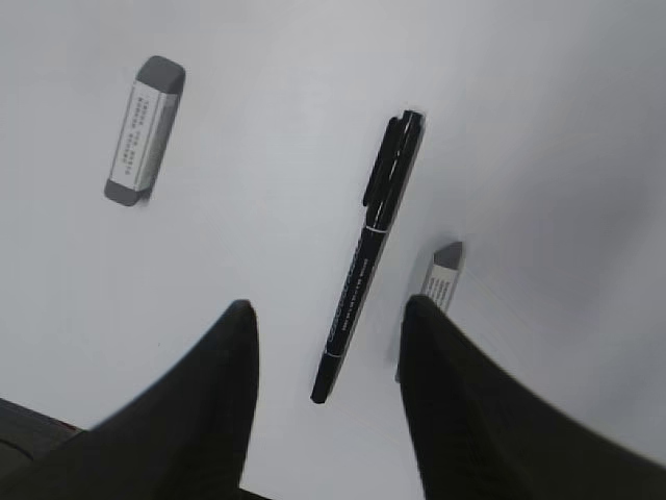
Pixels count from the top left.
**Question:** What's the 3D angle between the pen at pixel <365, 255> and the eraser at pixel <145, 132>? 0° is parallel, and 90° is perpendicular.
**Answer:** 6°.

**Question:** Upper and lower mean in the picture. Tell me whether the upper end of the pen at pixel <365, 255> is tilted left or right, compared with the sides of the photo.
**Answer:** Right.

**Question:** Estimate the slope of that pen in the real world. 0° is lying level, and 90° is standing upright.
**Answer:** 0°.

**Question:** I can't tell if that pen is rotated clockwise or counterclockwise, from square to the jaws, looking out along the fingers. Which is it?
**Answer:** Clockwise.

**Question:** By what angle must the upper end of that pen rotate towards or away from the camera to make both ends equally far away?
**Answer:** Turn it 21° away from the camera.

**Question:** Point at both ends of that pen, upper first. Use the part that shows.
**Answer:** <411, 110> and <318, 403>

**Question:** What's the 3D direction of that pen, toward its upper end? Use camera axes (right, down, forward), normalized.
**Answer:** (0.26, -0.90, -0.34)

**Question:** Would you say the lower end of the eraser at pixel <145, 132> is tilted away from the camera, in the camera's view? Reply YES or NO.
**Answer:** YES

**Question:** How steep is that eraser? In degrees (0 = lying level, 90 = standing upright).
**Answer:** 3°.

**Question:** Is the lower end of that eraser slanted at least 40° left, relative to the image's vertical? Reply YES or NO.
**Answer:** NO

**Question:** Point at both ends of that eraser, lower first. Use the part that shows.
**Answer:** <124, 205> and <165, 58>

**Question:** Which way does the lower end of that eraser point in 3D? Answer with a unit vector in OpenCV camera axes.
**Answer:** (-0.36, 0.88, 0.30)

